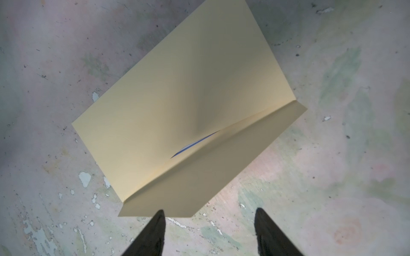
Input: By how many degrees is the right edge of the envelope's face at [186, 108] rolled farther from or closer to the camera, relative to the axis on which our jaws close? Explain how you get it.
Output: Normal (right, down, forward): (-0.20, 0.13, -0.97)
Line between the fingertips: (1.00, 0.00, -0.01)
Result: 11° closer to the camera
